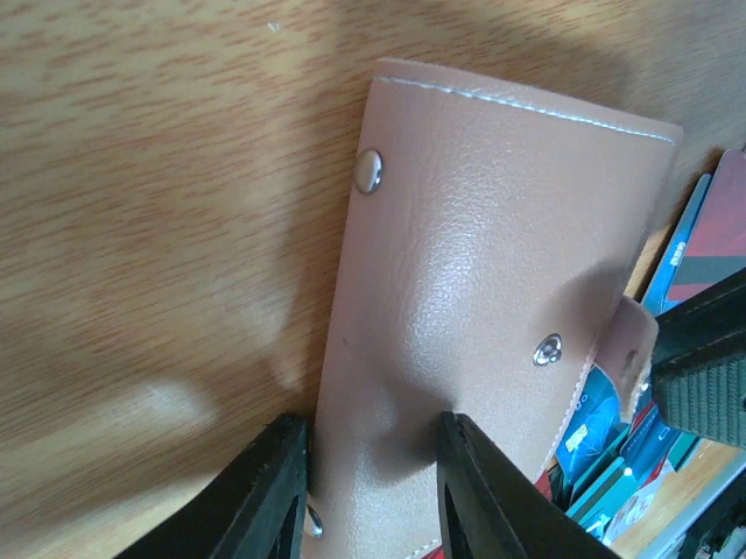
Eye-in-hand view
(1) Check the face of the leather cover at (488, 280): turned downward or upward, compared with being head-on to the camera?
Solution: downward
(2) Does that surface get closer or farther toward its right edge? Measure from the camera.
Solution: farther
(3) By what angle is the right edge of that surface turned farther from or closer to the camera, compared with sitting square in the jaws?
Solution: 31 degrees farther from the camera
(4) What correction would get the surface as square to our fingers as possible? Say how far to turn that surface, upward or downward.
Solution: turn it 2 degrees upward
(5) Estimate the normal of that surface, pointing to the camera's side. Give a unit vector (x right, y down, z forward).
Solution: [0.50, 0.41, -0.76]
